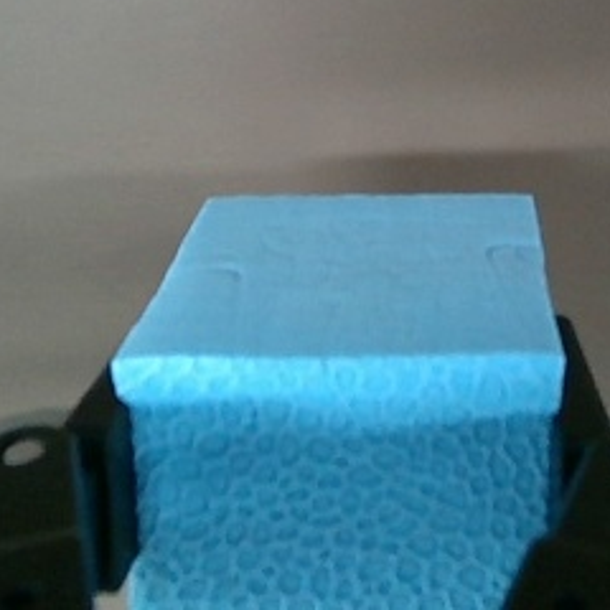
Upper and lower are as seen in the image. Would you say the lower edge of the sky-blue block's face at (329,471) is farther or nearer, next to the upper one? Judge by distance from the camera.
Farther
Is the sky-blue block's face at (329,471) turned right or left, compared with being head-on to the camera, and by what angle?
4 deg left
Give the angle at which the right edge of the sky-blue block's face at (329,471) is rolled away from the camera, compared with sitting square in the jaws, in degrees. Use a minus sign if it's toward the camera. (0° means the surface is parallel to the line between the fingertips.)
1
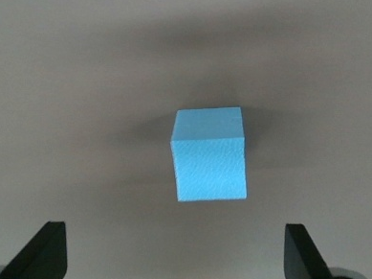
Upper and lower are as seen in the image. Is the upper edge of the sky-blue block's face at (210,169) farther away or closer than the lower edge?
Closer
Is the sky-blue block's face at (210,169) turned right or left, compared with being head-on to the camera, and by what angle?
2 deg left
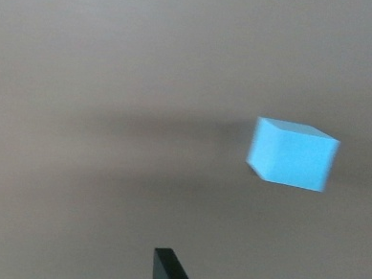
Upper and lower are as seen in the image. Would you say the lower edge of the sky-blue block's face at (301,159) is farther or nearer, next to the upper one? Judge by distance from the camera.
Farther
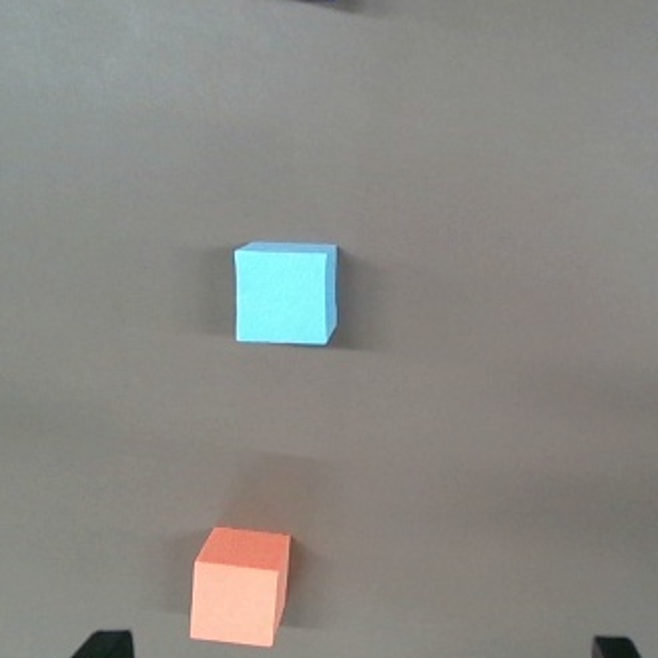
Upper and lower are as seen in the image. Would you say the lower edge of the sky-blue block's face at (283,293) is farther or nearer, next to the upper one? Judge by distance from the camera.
Farther
